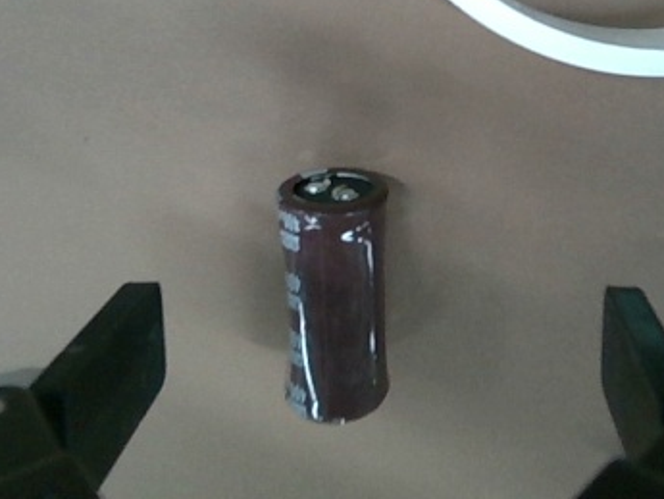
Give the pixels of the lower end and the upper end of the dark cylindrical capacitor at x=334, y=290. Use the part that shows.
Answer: x=337, y=422 and x=331, y=169
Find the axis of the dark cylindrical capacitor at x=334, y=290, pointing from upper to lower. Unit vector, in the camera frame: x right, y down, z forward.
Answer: (0.04, 0.92, 0.40)
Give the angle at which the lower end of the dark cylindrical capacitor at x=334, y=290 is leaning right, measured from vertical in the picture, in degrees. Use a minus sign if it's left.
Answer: 1
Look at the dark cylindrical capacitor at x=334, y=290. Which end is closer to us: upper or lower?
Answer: upper
